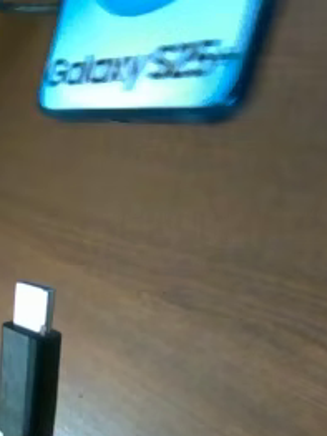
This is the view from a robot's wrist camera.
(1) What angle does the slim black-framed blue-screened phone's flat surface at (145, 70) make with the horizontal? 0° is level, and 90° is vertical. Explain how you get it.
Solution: Normal (right, down, forward): x=-0.56, y=-0.25, z=-0.79
Up: x=-0.54, y=-0.41, z=-0.74
Result: 10°
